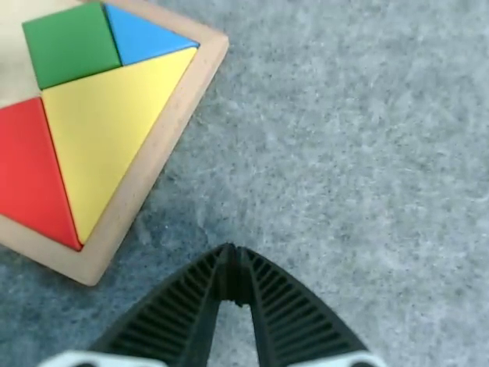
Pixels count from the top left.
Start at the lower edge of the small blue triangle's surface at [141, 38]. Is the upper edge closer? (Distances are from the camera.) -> no
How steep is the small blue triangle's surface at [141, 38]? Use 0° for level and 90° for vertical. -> 1 degree
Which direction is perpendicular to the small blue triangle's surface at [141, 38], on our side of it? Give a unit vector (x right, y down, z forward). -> [0.02, -0.28, -0.96]
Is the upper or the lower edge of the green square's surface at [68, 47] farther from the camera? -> the upper edge
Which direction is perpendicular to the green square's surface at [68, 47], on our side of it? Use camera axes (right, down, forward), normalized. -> [0.00, -0.27, -0.96]
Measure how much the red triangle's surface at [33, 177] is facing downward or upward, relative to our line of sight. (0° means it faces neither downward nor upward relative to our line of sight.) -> 17 degrees upward
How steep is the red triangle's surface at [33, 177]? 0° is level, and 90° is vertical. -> 1 degree
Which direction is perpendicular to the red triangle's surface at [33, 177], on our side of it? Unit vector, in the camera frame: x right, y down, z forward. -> [0.00, -0.25, -0.97]
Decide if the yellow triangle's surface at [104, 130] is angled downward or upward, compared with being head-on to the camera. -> upward
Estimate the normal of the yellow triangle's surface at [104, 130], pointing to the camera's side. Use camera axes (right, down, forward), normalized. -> [0.02, -0.25, -0.97]
